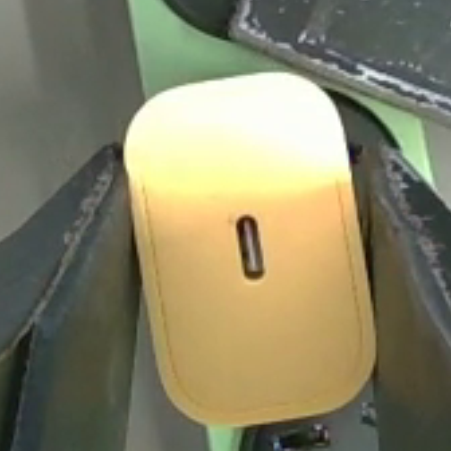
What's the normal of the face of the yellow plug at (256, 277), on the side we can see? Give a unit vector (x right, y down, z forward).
[-0.02, 0.06, -1.00]

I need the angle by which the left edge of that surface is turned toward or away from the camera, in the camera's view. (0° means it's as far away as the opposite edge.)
0°

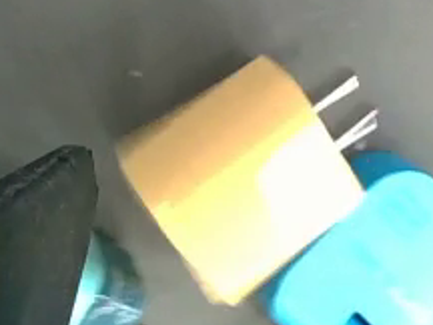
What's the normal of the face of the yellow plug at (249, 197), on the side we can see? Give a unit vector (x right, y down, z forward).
[0.30, 0.37, -0.88]

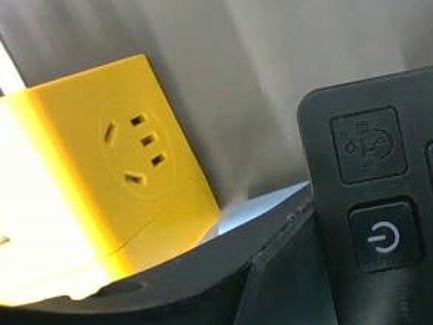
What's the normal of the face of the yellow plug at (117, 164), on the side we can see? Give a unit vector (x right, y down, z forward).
[0.85, -0.30, -0.43]

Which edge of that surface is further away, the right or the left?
The right edge

